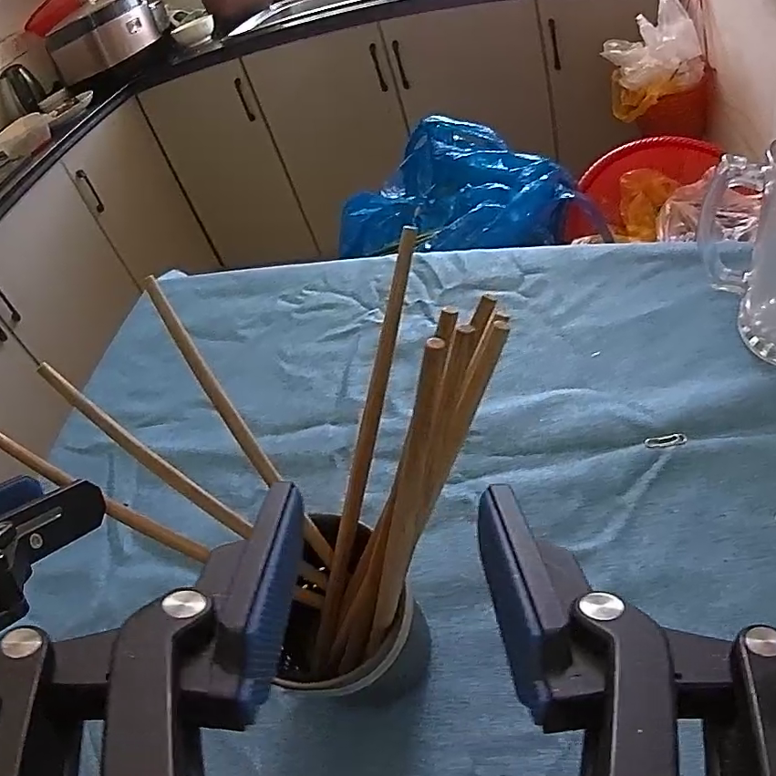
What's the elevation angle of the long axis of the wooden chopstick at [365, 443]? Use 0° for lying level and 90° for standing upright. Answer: 49°
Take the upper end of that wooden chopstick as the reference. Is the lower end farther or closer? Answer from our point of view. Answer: farther
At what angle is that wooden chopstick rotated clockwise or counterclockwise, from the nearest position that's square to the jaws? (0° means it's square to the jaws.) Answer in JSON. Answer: {"direction": "CW", "degrees": 11}
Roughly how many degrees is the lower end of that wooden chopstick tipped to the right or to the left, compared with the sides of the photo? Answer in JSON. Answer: {"direction": "left", "degrees": 12}
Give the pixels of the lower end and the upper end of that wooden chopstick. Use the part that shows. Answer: [320, 658] and [411, 226]
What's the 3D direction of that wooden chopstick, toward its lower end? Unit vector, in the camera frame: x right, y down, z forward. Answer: [-0.20, 0.93, 0.30]
